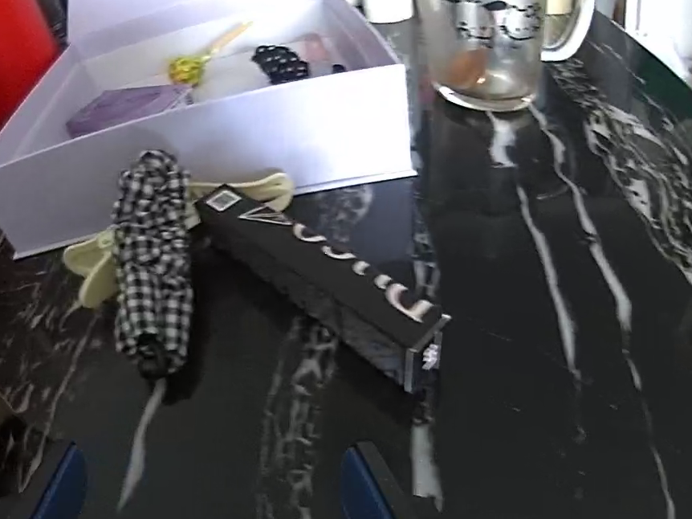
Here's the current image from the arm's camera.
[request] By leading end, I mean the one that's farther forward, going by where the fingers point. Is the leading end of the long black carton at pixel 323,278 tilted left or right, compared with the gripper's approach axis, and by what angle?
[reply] Left by 36 degrees
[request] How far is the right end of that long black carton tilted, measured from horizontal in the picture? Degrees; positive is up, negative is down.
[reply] -35
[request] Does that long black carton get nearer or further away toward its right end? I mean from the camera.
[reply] Nearer
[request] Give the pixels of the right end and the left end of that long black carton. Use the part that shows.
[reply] 440,365 and 201,196
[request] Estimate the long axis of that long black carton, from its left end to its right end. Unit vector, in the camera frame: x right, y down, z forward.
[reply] (0.72, 0.46, -0.53)
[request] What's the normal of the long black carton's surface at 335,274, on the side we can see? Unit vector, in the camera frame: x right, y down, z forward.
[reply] (-0.13, -0.68, -0.72)
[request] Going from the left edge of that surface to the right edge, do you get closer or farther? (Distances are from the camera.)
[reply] Closer
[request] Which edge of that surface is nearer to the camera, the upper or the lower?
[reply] The lower edge
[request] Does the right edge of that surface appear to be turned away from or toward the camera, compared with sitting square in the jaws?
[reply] Toward the camera
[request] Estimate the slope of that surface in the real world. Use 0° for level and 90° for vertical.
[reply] 4 degrees
